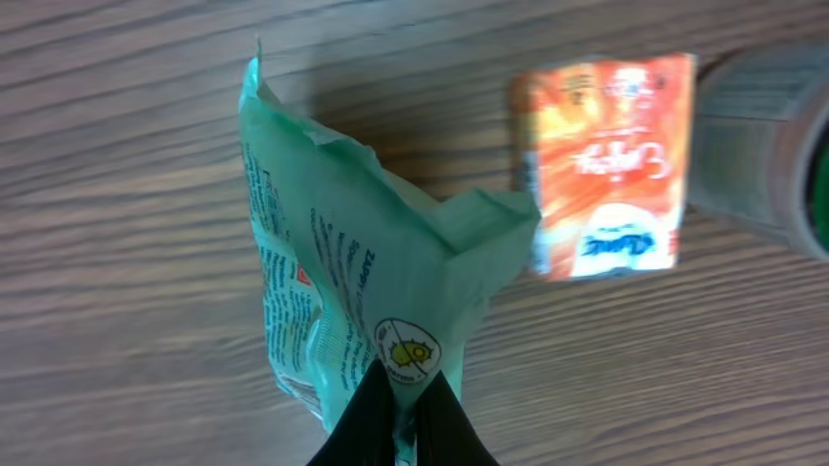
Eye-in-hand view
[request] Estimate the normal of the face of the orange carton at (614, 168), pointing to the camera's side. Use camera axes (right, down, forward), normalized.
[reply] x=0.06, y=0.33, z=-0.94
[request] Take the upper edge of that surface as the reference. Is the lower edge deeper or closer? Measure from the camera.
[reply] deeper
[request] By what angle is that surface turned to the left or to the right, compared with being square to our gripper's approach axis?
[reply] 4 deg to the right
